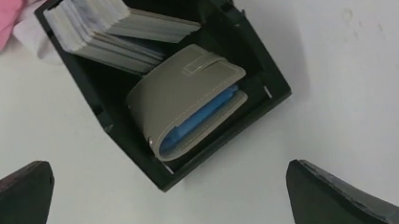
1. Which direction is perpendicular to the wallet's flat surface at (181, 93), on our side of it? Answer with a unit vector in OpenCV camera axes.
[-0.48, -0.69, -0.54]
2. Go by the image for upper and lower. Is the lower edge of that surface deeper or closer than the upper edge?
Closer
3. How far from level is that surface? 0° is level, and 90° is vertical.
30 deg
